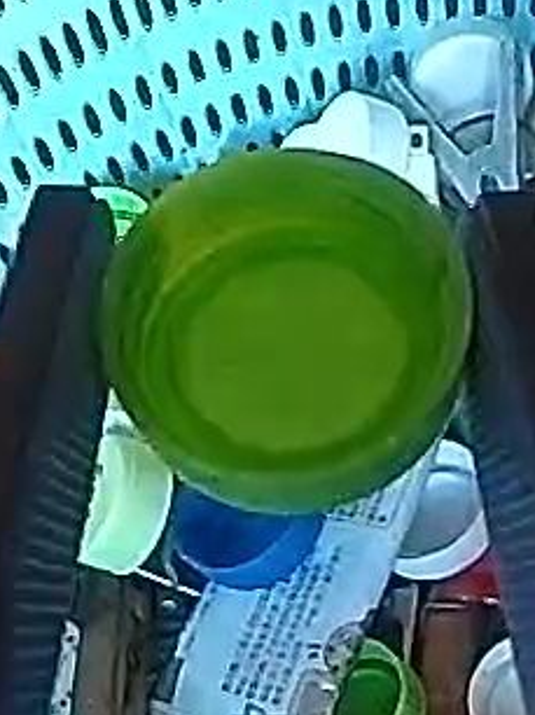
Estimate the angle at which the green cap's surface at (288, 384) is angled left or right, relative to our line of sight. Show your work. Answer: Normal (right, down, forward): (-0.06, -0.24, -0.97)
Result: left by 3°
